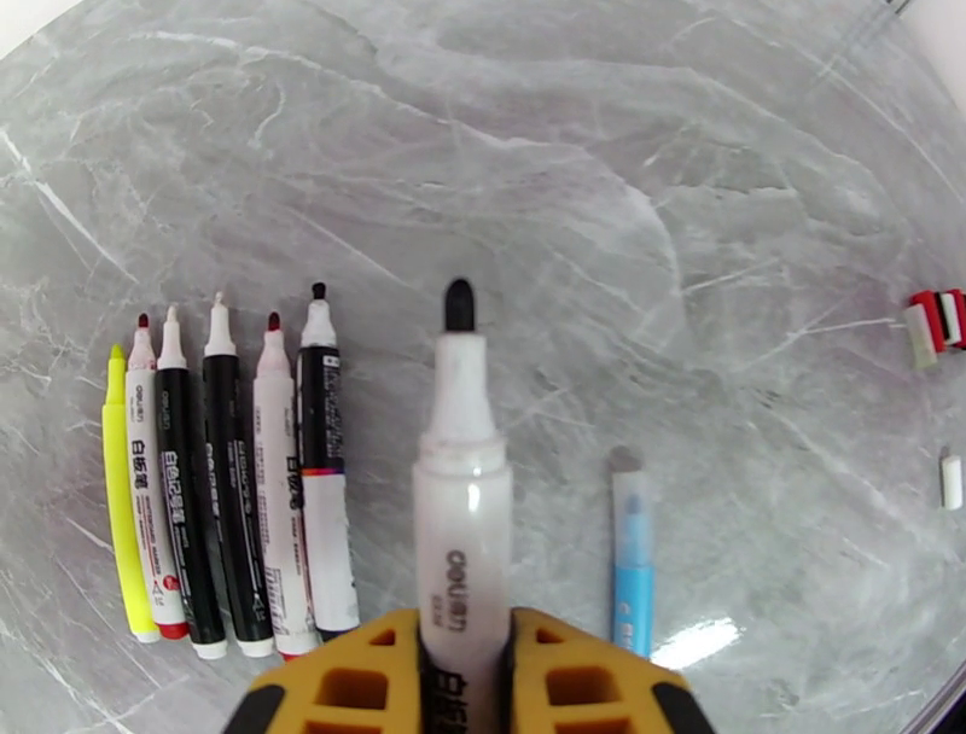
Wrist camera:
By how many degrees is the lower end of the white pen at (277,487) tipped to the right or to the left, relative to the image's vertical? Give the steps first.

Ends: lower (297,658); upper (274,313)
Result: To the right by 4°

